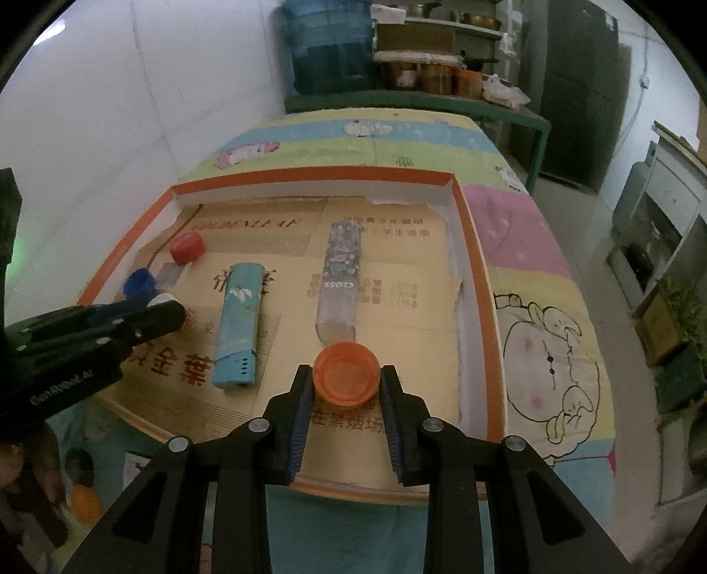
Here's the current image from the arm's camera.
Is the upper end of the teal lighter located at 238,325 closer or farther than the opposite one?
Farther
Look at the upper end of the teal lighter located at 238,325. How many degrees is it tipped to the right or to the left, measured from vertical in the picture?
To the right by 7 deg
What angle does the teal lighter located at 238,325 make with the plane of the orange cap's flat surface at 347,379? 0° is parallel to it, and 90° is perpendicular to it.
14 deg
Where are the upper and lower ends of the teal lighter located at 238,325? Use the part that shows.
248,261 and 232,389
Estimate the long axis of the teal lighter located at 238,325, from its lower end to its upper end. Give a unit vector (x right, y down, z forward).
x=-0.11, y=-0.78, z=0.62
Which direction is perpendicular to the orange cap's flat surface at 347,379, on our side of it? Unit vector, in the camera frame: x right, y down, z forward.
x=-0.18, y=-0.37, z=-0.91
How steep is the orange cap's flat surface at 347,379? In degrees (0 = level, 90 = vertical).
20 deg
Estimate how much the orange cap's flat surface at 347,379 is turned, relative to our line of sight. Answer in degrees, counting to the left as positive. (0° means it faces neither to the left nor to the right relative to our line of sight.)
11
